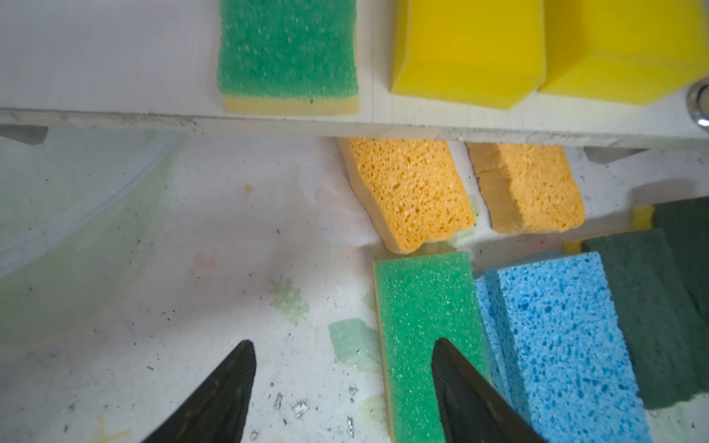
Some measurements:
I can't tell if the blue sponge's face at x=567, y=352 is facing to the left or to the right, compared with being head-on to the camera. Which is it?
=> Right
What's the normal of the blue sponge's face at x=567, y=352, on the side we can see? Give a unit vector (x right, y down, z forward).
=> (0.12, -0.13, -0.99)
